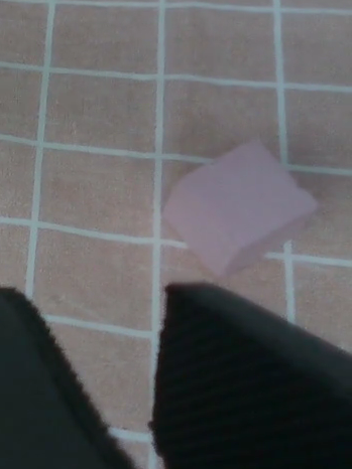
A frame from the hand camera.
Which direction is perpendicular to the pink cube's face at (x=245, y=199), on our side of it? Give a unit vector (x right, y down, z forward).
(0.16, -0.37, -0.91)
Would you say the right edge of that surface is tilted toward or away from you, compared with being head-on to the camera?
Away.
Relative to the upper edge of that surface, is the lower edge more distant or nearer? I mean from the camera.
Nearer.
